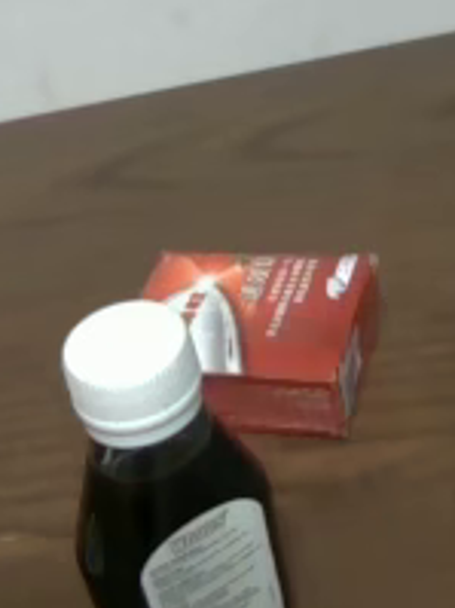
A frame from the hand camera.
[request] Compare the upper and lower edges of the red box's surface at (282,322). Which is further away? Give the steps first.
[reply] Normal (right, down, forward): x=-0.18, y=-0.69, z=-0.70
Result: The upper edge.
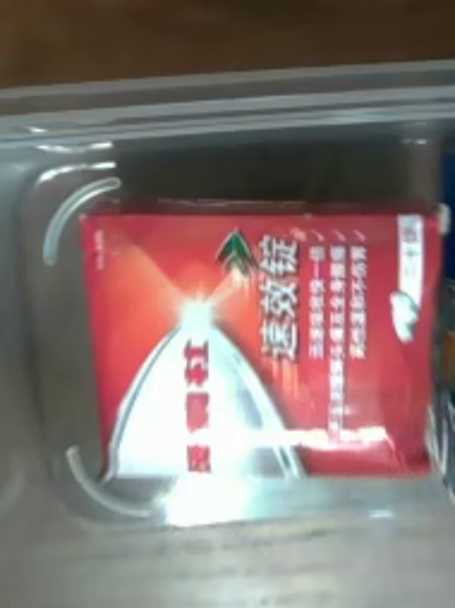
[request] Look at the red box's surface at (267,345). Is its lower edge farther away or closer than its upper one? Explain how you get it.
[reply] Normal (right, down, forward): x=0.00, y=0.21, z=-0.98
Result: Farther away.
